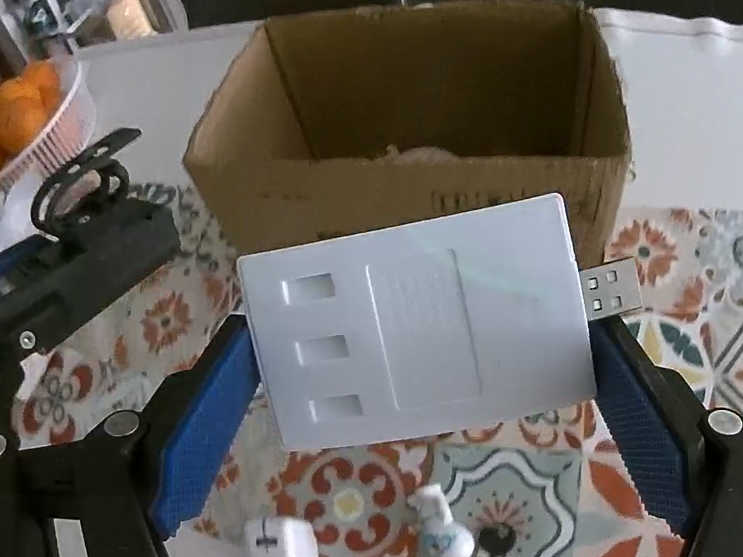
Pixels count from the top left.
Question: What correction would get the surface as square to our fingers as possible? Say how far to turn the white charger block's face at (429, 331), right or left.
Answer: turn it 4° right

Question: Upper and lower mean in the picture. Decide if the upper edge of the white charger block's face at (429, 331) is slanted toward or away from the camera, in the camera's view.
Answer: toward

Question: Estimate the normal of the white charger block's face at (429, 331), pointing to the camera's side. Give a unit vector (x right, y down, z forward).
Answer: (-0.16, 0.07, -0.98)

